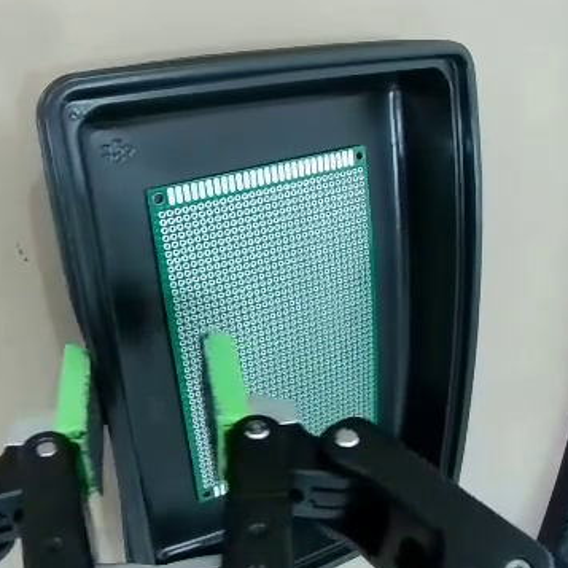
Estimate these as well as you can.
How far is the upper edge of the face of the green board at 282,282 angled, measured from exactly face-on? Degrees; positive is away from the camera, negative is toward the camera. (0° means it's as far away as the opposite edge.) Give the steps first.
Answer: Normal (right, down, forward): [0.50, 0.28, -0.82]
Result: -19
